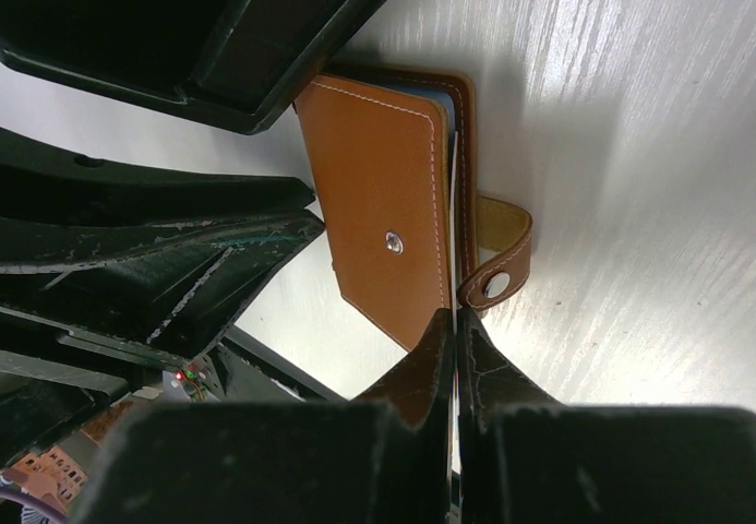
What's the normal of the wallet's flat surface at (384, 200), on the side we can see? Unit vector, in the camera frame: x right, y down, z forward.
(-0.77, 0.43, -0.47)
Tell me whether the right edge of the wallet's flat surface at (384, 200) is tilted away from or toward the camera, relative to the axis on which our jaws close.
toward
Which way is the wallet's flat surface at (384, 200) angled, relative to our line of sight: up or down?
down
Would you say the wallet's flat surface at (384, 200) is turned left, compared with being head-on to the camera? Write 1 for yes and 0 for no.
1
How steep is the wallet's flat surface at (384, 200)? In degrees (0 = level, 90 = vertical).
12 degrees
